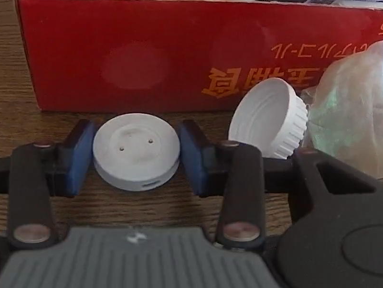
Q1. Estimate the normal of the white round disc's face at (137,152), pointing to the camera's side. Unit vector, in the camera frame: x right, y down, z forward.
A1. [0.10, -0.53, -0.84]

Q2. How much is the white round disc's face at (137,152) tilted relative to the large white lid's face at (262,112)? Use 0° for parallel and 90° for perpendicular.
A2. 48 degrees

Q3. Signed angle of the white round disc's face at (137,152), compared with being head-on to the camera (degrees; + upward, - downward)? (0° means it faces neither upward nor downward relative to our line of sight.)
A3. 31

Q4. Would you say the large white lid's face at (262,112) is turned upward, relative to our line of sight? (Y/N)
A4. Y

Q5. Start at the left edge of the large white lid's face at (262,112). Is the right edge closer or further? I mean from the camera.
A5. closer

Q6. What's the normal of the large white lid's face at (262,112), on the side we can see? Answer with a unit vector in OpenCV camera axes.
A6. [-0.67, -0.47, -0.57]

